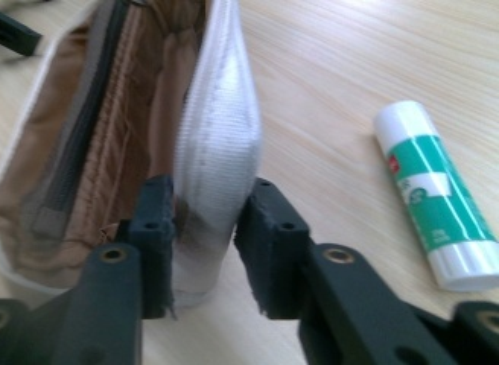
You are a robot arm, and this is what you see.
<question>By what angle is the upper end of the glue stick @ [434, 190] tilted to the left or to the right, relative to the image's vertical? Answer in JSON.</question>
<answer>{"direction": "left", "degrees": 27}</answer>
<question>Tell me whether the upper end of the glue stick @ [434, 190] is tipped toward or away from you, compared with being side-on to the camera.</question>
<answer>away</answer>
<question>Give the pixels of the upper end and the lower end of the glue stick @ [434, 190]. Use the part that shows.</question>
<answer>[391, 104] and [486, 289]</answer>
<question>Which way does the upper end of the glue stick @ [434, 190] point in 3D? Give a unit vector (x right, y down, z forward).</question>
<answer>(-0.12, -0.84, 0.54)</answer>
